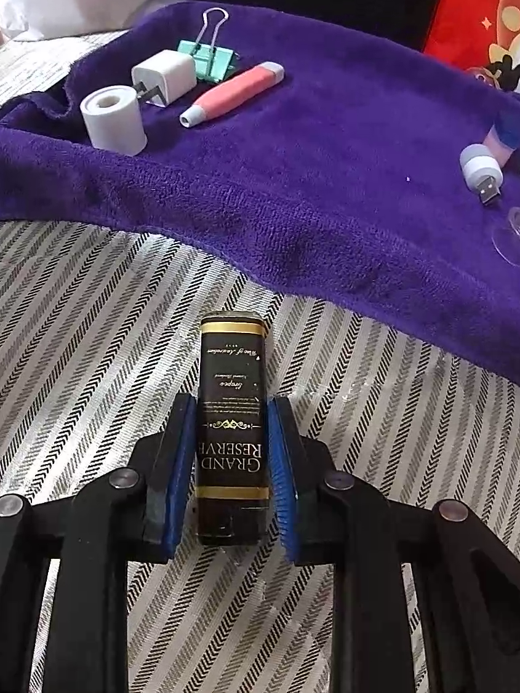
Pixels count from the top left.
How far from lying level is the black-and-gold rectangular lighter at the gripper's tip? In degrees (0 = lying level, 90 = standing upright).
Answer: 2 degrees
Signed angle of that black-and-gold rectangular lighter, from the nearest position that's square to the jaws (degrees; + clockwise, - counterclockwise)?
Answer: 0
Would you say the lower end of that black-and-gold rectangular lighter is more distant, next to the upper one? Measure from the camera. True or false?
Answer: false
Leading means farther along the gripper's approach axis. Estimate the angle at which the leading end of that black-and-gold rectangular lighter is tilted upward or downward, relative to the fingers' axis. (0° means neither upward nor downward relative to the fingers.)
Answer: 46 degrees up
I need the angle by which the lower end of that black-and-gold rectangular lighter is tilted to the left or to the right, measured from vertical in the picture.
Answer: 0 degrees
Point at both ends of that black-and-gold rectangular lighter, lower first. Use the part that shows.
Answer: 232,545 and 233,311
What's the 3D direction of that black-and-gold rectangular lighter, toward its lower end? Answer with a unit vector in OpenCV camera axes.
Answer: x=0.03, y=0.92, z=-0.40
